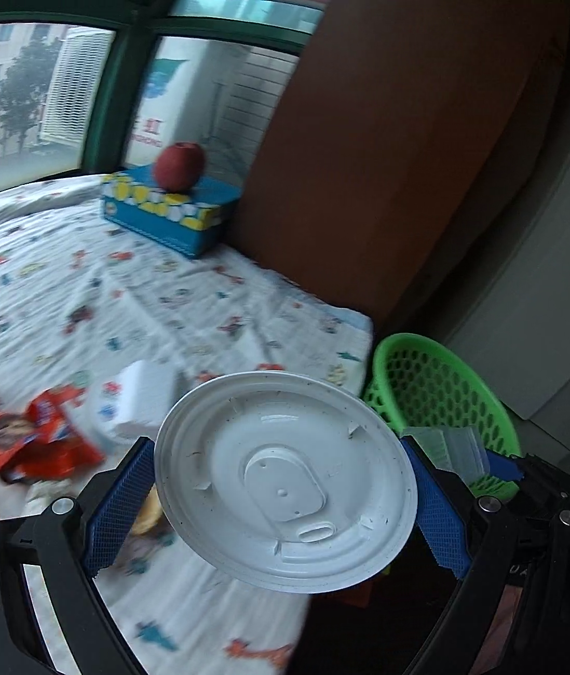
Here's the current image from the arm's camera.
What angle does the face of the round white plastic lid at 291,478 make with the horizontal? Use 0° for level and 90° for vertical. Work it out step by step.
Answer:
Normal (right, down, forward): x=-0.08, y=-0.28, z=-0.96
Up: x=0.34, y=-0.71, z=-0.61
Result: 41°
